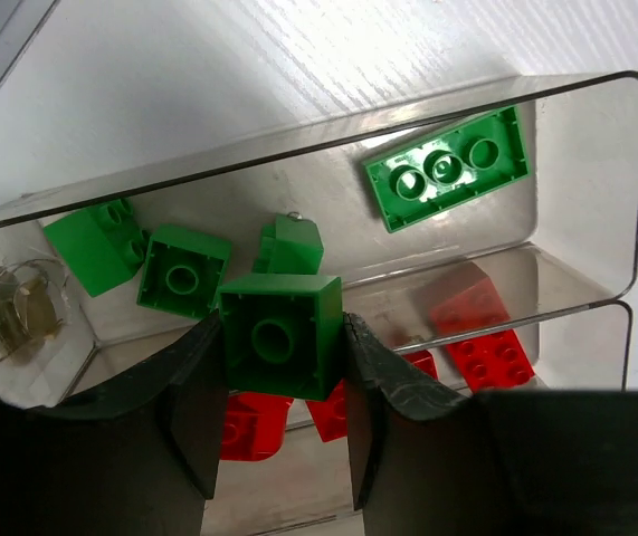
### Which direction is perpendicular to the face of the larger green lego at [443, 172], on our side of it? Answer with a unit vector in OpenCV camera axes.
[0.08, 0.39, -0.92]

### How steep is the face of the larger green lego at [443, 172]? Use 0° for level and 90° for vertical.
1 degree

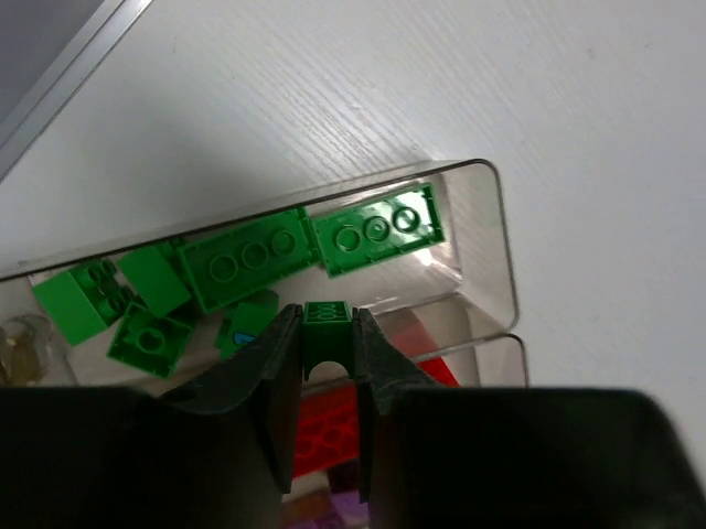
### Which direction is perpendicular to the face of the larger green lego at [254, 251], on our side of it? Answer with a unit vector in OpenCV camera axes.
[0.48, 0.03, -0.88]

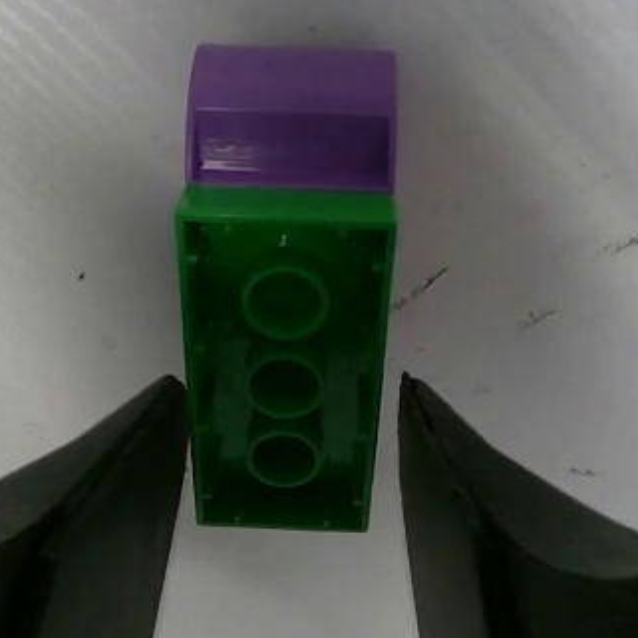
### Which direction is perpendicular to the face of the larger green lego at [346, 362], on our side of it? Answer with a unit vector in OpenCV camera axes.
[-0.05, 0.56, -0.82]

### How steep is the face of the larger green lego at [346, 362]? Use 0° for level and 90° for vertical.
2 degrees

